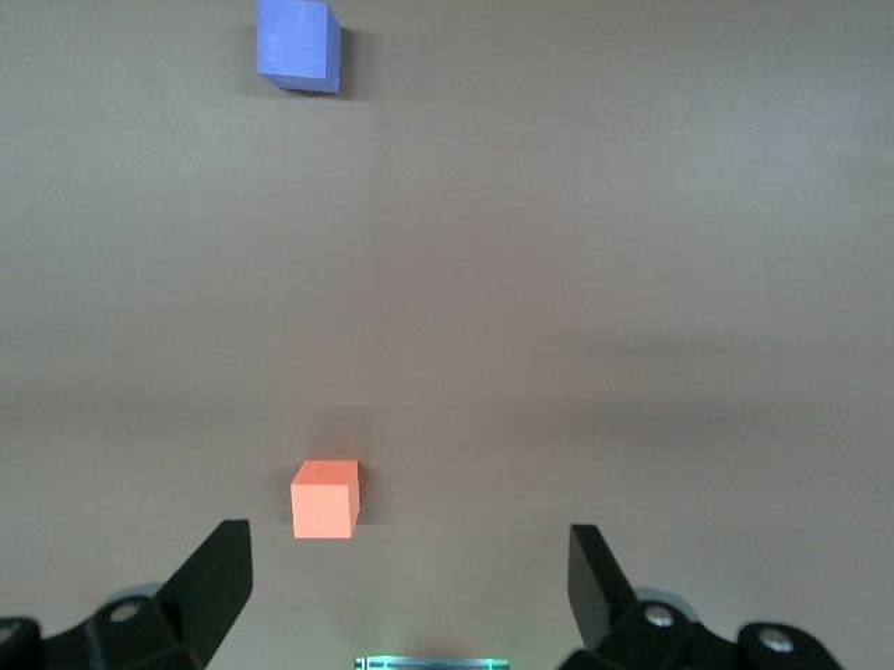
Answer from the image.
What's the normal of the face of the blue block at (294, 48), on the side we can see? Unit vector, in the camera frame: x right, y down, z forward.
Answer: x=-0.01, y=0.24, z=-0.97
